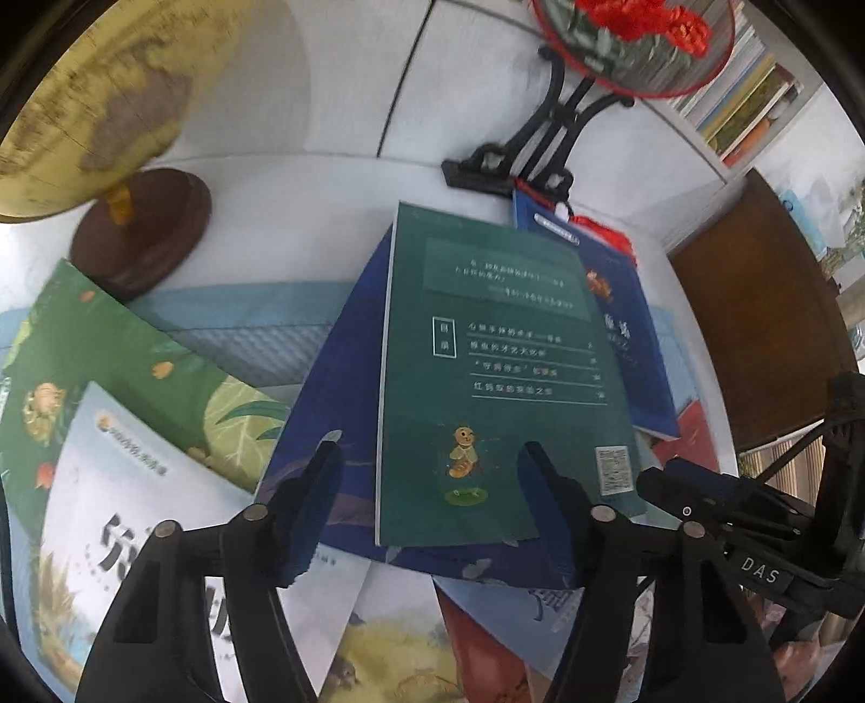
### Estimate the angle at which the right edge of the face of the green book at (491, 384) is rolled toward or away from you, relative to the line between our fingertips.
14° away from me

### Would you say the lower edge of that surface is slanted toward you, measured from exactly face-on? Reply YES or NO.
YES

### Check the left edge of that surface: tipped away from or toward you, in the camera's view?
Toward me

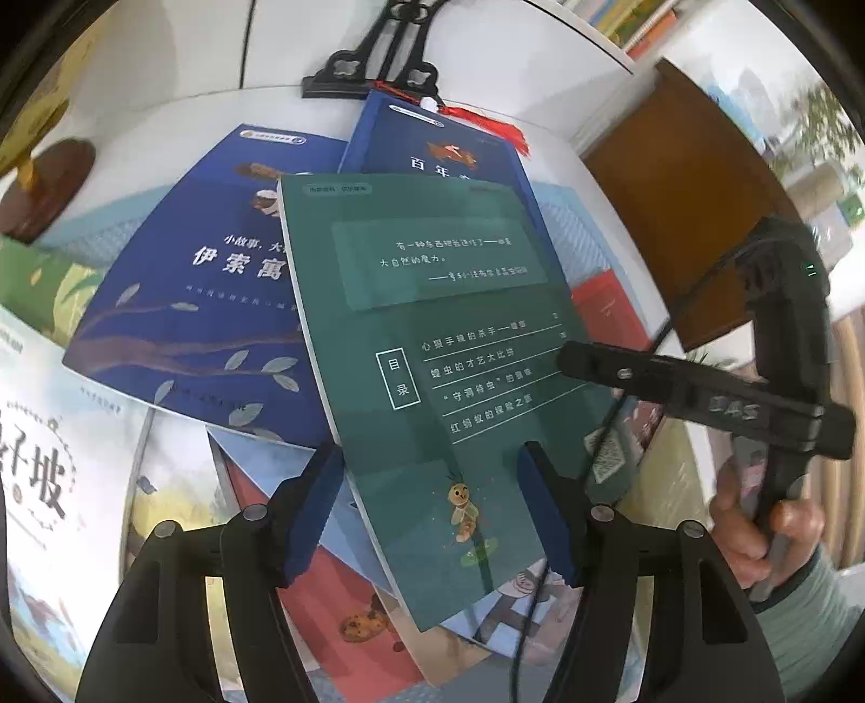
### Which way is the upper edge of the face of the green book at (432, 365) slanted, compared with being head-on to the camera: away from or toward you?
Away from me

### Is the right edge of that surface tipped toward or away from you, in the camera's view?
Away from me

